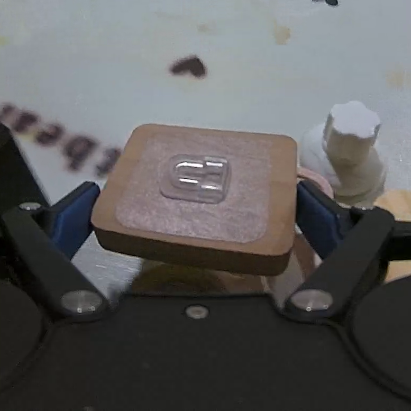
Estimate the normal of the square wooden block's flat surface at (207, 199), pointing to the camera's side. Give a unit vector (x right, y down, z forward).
(-0.05, -0.58, -0.81)
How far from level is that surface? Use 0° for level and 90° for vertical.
3°
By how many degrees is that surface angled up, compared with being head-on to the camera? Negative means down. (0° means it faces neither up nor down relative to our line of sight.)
36
